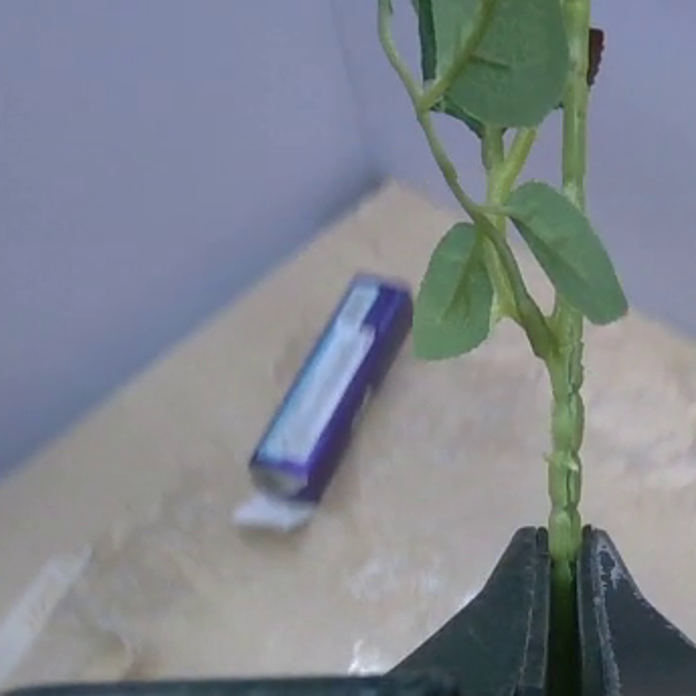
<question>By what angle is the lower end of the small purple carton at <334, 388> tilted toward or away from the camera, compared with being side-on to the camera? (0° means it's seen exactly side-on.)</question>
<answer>toward the camera by 29°</answer>
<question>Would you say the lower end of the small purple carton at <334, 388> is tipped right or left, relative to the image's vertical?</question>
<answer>left</answer>
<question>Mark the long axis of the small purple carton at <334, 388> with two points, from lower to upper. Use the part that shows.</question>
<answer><277, 499> and <391, 279></answer>
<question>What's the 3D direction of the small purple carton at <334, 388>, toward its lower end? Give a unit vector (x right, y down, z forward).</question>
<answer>x=-0.40, y=0.76, z=-0.52</answer>
